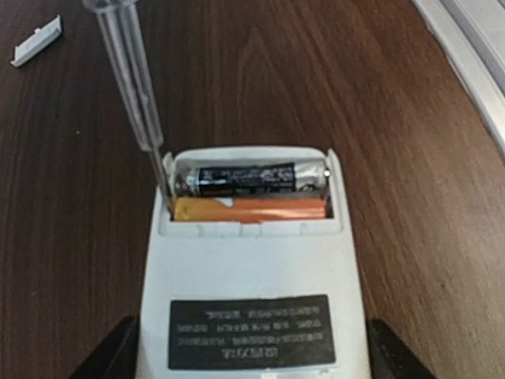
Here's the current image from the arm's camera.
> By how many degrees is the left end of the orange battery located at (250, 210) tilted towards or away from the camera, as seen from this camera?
2 degrees away from the camera
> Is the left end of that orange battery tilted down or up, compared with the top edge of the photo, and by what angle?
1 degree down
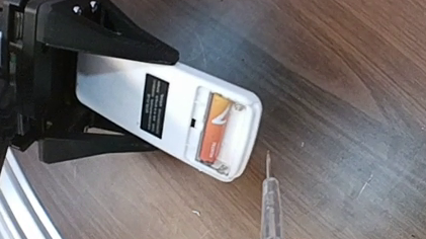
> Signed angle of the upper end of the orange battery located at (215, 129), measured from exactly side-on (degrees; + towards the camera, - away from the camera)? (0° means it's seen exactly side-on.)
29
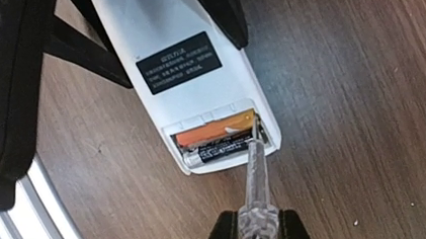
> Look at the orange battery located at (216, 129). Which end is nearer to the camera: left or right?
the right end
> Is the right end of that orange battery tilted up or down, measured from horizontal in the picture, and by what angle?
17 degrees up
